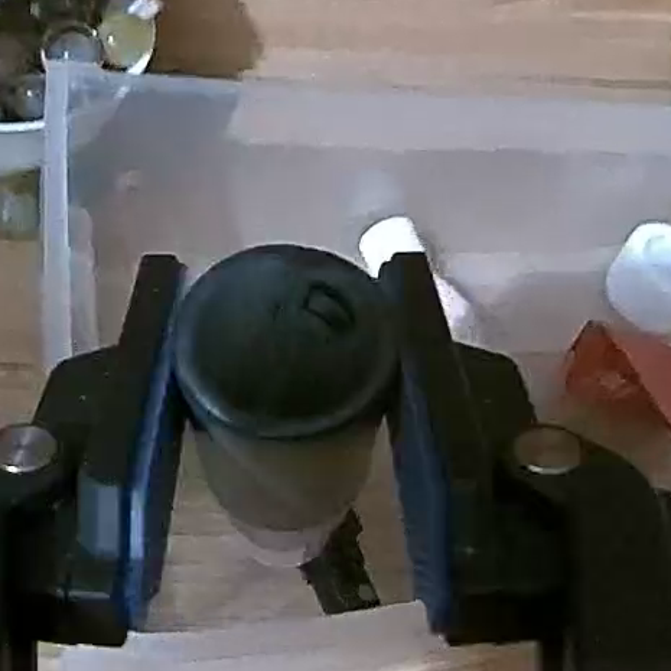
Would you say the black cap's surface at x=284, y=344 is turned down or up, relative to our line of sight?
up

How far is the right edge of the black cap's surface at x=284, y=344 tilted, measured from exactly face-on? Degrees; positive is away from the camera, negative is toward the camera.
2

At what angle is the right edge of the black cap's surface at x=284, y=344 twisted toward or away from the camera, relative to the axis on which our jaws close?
1° away

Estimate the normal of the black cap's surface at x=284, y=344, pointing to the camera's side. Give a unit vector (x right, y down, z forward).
x=0.08, y=-0.47, z=-0.88

